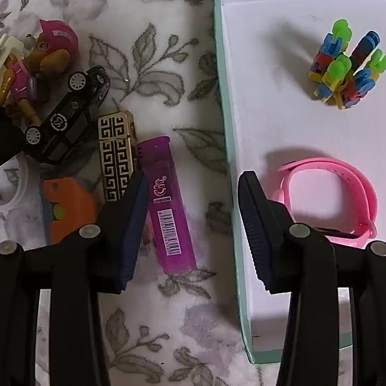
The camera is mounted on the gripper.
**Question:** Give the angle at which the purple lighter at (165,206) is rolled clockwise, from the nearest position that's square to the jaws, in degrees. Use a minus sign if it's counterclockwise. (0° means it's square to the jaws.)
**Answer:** -13

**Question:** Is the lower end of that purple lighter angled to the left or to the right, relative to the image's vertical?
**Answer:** Right.

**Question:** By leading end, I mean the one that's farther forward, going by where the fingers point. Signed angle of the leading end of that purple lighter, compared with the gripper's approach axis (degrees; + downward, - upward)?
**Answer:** -56

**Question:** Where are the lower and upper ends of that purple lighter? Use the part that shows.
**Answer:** (179,274) and (153,137)

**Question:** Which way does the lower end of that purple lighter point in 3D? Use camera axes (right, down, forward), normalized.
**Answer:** [0.19, 0.98, -0.02]

